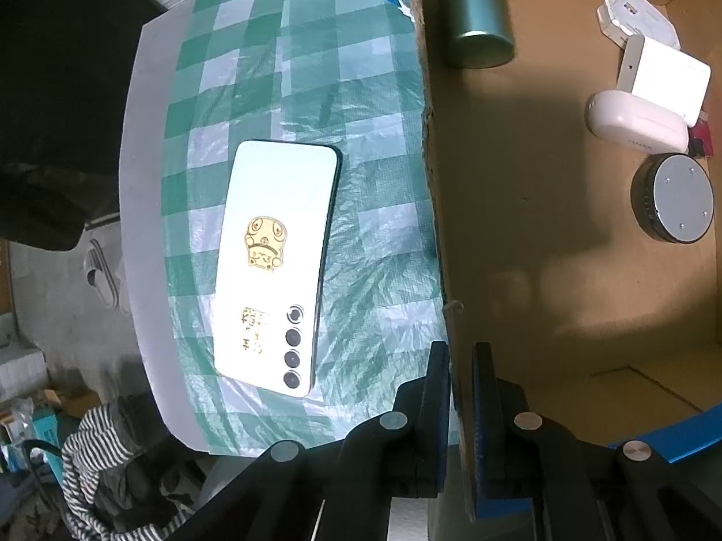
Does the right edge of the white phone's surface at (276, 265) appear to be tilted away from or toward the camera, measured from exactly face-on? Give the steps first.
Normal (right, down, forward): [-0.19, 0.08, -0.98]
Result: Toward
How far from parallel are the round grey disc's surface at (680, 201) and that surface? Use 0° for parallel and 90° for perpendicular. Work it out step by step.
Normal (right, down, forward): [-0.18, 0.08, -0.98]
Other normal: [-0.19, 0.08, -0.98]
Result: 1 deg
